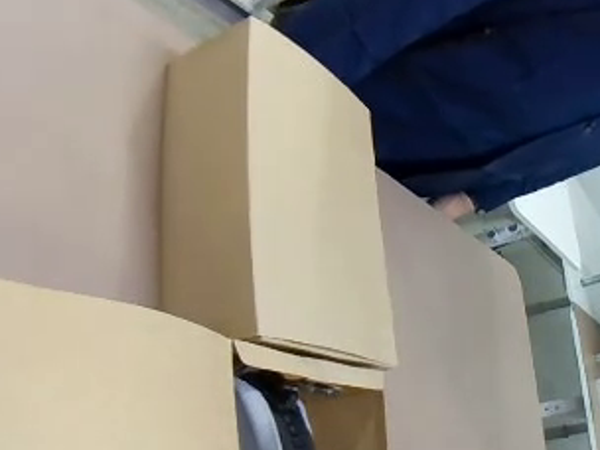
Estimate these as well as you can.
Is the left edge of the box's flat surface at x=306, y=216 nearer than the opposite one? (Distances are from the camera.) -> yep
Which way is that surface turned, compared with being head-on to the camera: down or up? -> up
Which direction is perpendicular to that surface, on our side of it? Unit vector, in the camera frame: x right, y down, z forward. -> (0.81, -0.26, -0.53)
